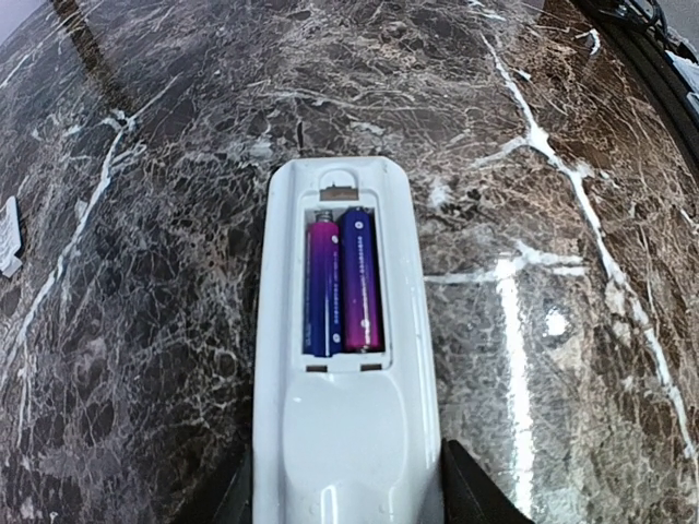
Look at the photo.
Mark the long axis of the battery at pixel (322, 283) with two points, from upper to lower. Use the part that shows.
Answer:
(323, 211) and (322, 356)
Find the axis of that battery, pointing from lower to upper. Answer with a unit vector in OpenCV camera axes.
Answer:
[-0.03, -0.87, 0.50]
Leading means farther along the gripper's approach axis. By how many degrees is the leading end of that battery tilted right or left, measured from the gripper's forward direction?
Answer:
1 deg left
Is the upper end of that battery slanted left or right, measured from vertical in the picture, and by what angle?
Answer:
0 deg
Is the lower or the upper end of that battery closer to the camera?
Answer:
Lower
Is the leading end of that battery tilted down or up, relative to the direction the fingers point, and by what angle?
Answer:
36 deg up
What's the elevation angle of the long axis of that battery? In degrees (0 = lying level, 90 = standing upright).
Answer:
3 deg
